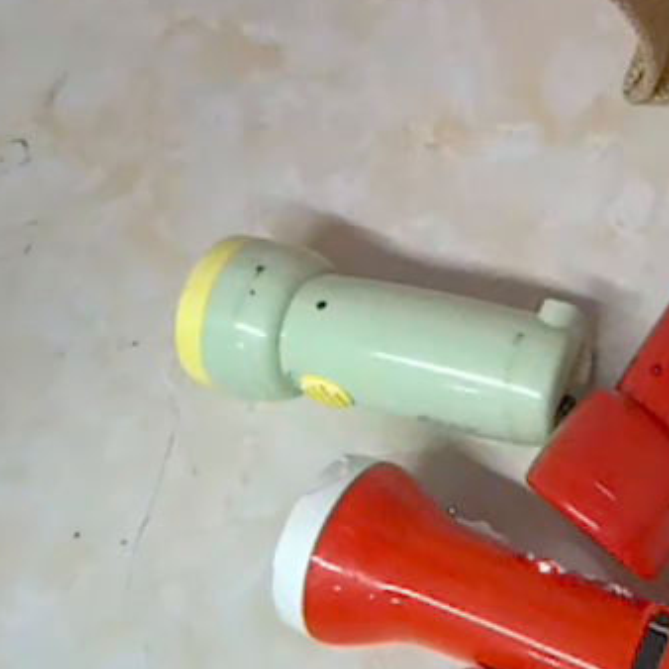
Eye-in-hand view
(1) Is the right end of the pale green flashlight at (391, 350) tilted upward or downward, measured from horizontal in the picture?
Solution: downward
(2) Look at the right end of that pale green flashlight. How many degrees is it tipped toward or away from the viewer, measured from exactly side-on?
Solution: 27° toward the viewer
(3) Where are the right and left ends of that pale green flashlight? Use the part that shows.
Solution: (587, 393) and (179, 302)
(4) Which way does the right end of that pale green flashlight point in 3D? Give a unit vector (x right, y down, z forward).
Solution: x=0.86, y=0.20, z=-0.48
